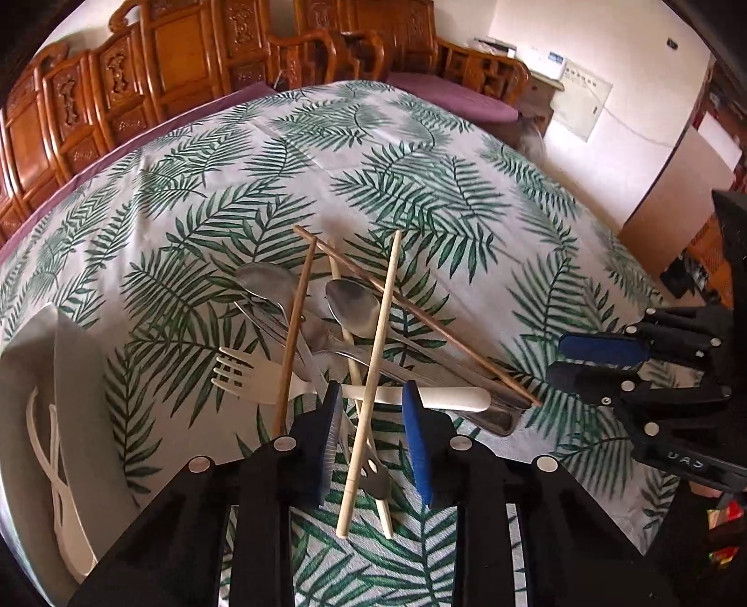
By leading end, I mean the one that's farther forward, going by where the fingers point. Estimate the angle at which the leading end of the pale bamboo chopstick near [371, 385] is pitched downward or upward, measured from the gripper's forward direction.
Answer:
41° upward
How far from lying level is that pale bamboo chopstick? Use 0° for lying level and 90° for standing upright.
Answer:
3°
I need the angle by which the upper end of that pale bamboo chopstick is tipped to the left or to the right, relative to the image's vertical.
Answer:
11° to the right
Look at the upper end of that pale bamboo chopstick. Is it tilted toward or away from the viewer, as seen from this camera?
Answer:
away from the viewer
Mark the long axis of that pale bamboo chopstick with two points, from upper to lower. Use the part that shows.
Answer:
[399, 230] and [340, 537]
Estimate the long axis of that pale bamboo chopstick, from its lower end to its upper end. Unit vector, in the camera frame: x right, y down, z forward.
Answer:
(0.17, -0.79, 0.59)
